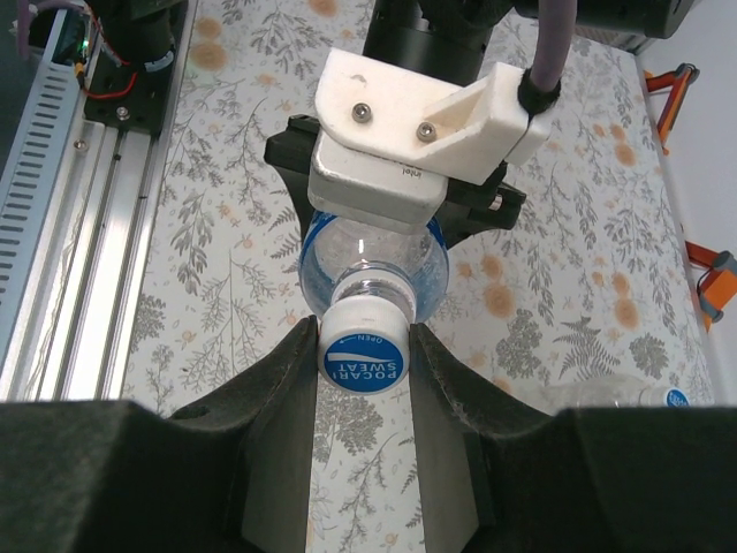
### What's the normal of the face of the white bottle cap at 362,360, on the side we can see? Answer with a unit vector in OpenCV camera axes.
[0.02, 0.40, -0.91]

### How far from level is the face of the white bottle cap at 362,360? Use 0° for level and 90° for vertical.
46°

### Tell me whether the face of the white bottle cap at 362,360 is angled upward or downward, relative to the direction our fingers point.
up

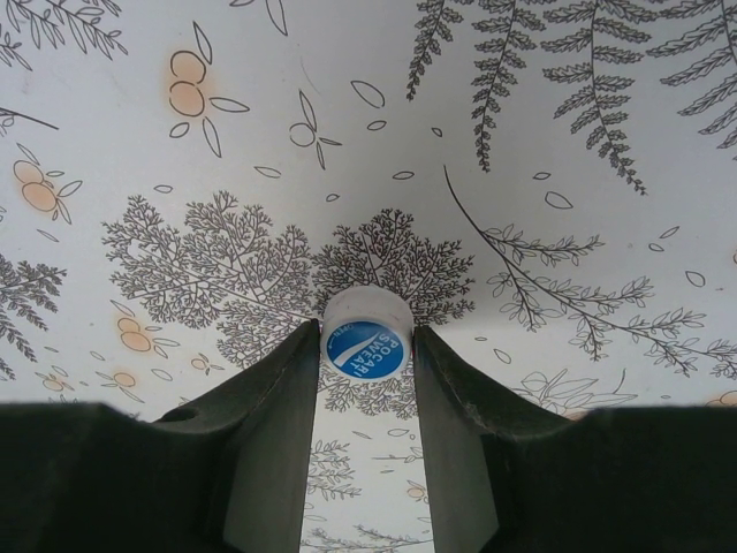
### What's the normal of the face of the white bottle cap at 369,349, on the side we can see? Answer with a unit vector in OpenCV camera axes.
[-0.04, 0.52, -0.85]

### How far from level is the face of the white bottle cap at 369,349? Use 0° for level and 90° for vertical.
3°

